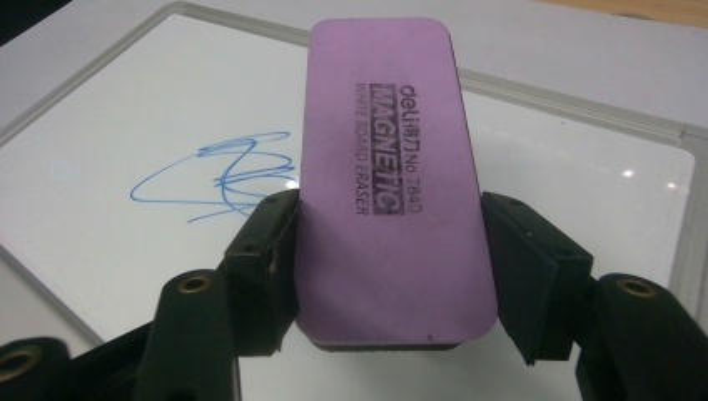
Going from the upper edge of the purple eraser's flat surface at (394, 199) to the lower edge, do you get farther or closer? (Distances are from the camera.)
Closer
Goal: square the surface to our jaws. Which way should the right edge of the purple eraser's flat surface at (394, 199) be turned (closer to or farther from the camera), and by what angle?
Turn it 2 degrees farther from the camera
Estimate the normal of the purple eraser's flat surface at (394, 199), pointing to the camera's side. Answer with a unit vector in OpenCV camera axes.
[-0.02, -0.38, -0.93]
